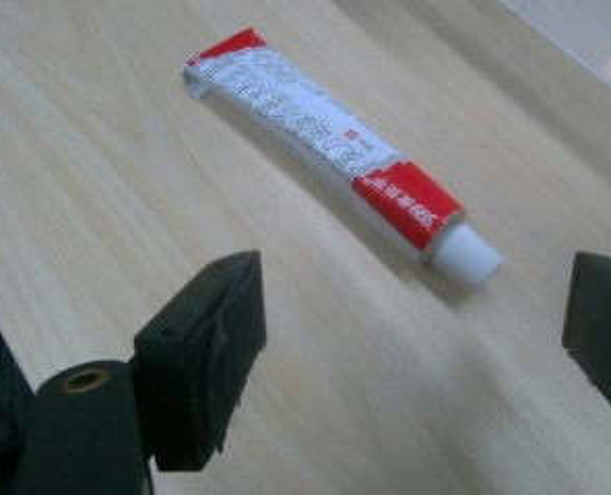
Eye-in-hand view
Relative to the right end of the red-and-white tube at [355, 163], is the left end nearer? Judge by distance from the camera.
no
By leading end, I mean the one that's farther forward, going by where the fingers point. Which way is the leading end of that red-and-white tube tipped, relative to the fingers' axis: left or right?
left
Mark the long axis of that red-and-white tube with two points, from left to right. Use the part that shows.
[205, 36] and [489, 277]
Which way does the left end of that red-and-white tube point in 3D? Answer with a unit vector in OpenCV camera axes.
[-0.65, -0.65, 0.40]
